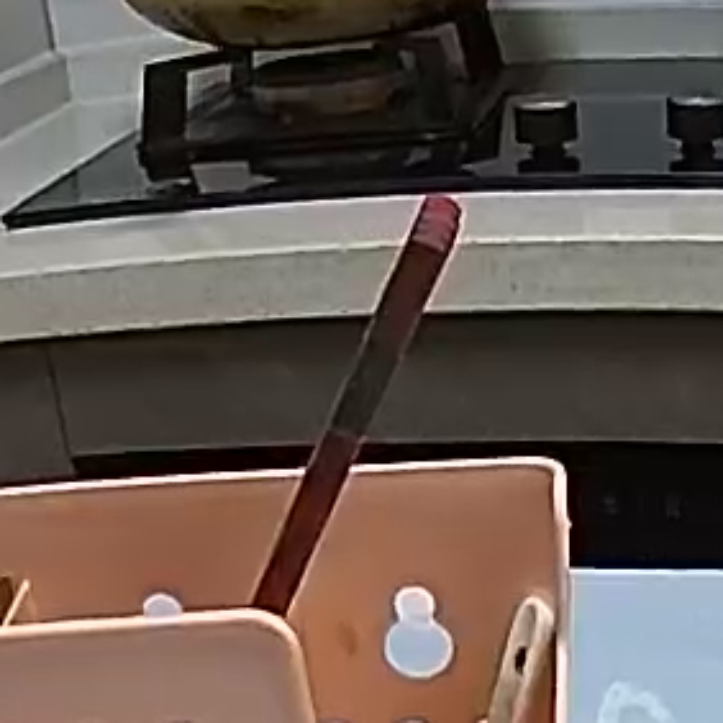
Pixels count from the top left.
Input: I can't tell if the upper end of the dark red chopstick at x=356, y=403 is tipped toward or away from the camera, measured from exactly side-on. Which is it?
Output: toward
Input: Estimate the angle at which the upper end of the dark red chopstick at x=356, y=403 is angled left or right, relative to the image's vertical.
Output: 24° right
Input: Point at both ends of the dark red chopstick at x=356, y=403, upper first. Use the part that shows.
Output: x=450, y=197 and x=266, y=611
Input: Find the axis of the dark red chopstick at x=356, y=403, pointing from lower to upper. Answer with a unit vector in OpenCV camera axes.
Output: (0.38, -0.88, -0.29)
